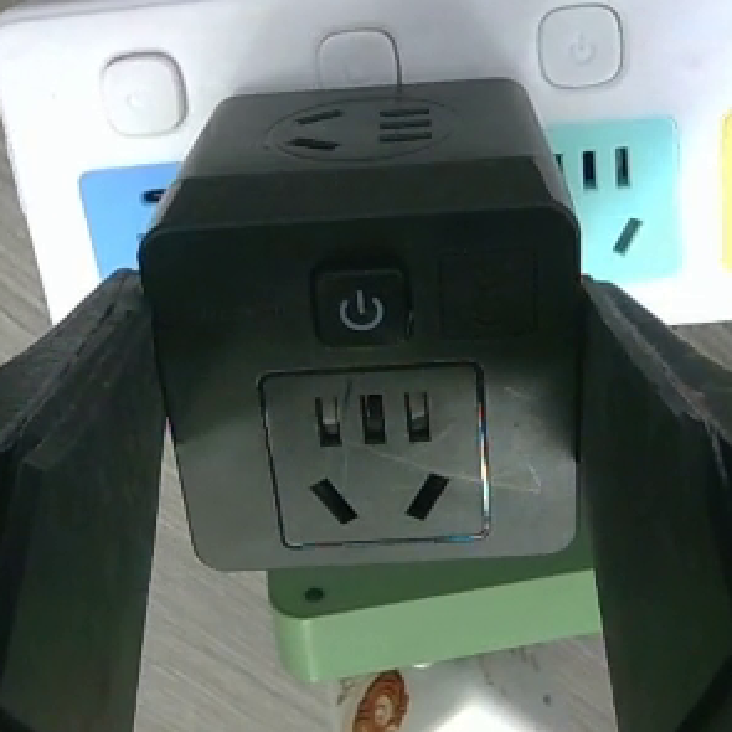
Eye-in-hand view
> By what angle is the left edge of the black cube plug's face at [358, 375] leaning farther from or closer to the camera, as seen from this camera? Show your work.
Normal (right, down, forward): [-0.01, 0.44, -0.90]
Result: 1 degree farther.
